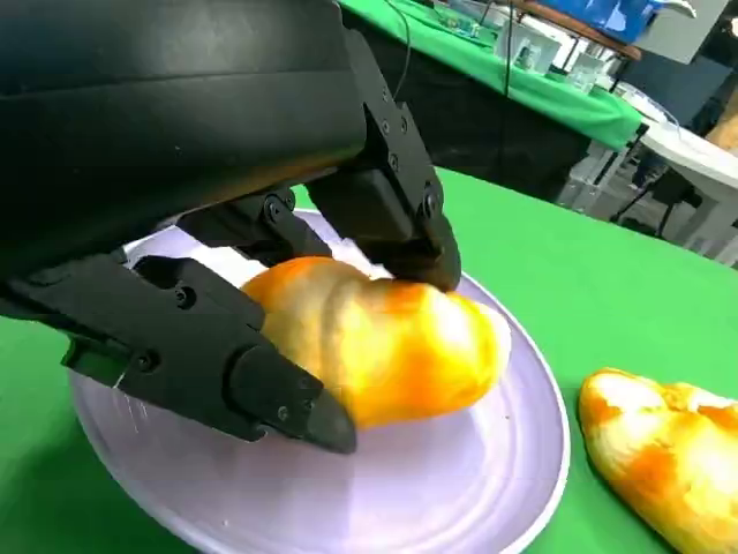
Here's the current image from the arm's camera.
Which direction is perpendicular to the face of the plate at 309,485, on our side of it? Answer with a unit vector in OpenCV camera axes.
[0.32, -0.78, -0.54]
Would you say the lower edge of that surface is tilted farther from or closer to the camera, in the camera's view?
Closer
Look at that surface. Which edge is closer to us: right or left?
Left
